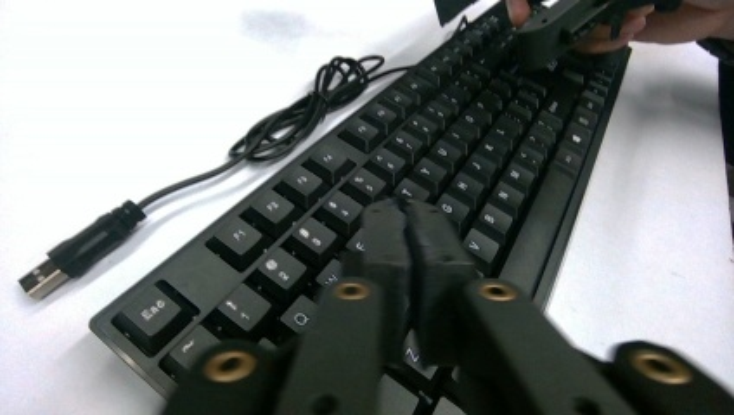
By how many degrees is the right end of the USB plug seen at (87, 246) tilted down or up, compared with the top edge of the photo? 37° up
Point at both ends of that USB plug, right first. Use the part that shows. (138, 207) and (25, 292)
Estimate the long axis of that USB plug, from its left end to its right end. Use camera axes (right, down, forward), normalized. x=0.57, y=-0.66, z=0.50
